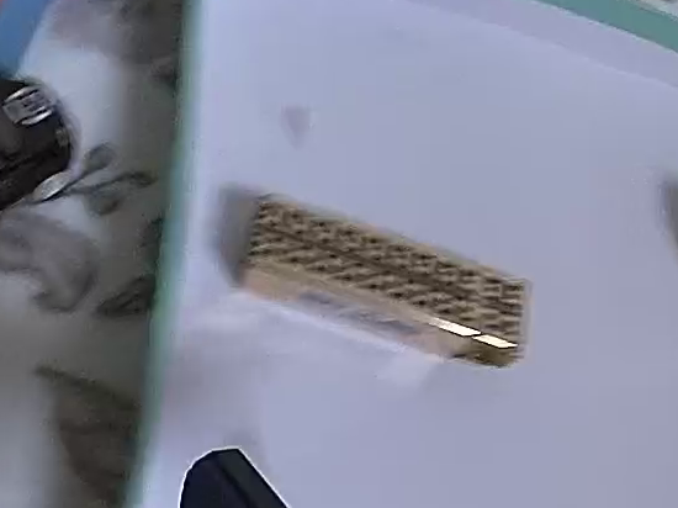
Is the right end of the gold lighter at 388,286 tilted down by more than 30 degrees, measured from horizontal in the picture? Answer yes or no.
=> no
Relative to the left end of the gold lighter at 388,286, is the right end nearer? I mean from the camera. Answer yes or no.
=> no
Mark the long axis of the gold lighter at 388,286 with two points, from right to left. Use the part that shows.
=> 526,336 and 247,237
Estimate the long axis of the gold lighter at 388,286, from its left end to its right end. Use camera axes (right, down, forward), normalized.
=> x=0.94, y=0.30, z=0.19
